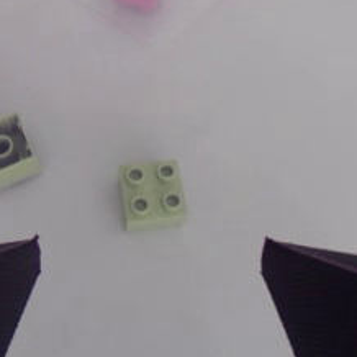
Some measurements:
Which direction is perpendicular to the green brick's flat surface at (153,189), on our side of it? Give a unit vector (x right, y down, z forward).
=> [0.06, -0.32, -0.94]
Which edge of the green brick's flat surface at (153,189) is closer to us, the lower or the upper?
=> lower
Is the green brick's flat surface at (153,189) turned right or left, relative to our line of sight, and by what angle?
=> 0°
